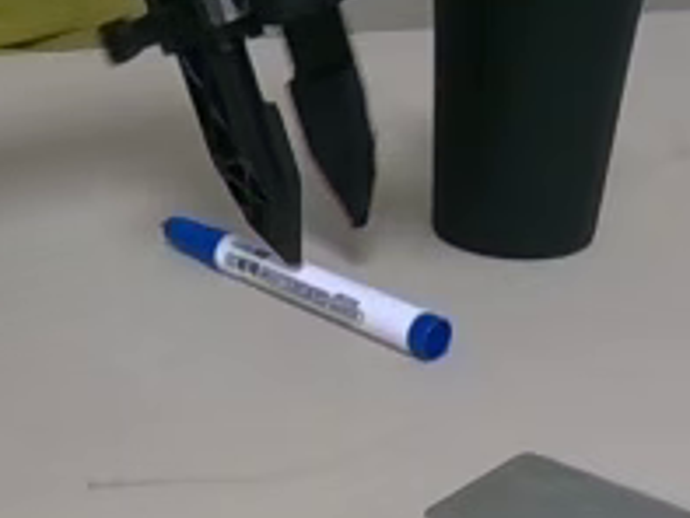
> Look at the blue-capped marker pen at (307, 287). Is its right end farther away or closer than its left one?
Closer.
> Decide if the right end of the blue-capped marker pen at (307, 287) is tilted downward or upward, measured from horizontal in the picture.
Downward.
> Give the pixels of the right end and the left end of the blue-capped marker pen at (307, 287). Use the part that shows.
(449, 346) and (164, 228)
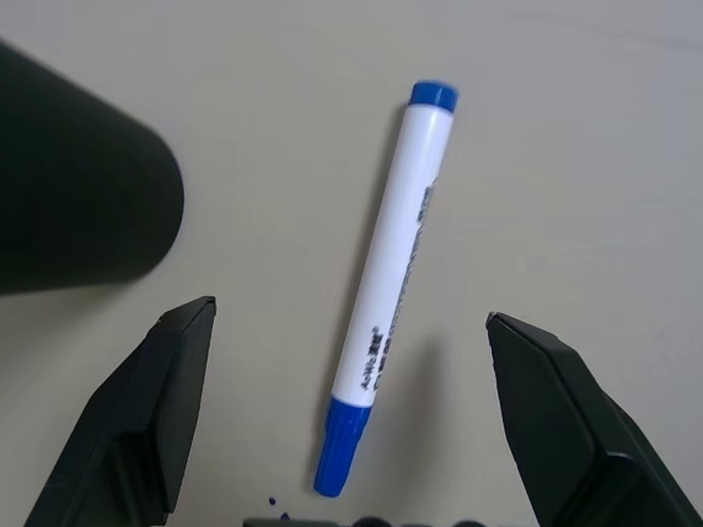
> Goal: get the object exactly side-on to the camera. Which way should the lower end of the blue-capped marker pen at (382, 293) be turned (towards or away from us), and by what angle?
Turn it towards us by 5°.
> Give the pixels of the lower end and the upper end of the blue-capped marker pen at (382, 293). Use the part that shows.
(327, 496) and (438, 82)
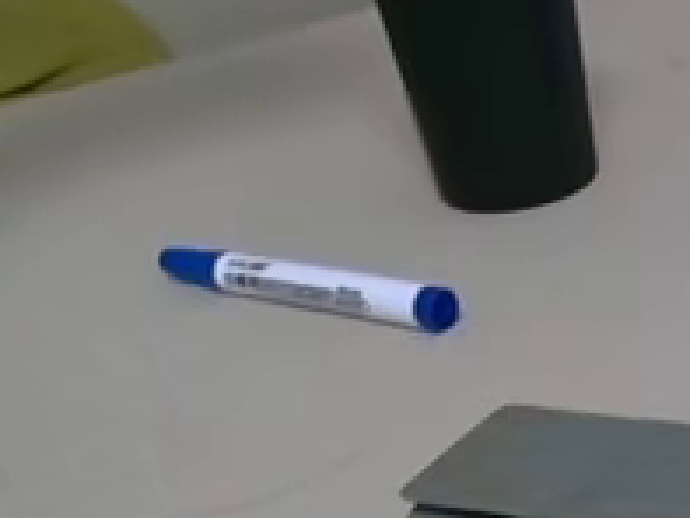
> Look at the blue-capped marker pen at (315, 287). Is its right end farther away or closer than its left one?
Closer.
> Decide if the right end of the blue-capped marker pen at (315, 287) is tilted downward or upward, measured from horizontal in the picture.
Downward.
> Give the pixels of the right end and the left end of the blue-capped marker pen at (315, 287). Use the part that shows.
(460, 314) and (160, 259)
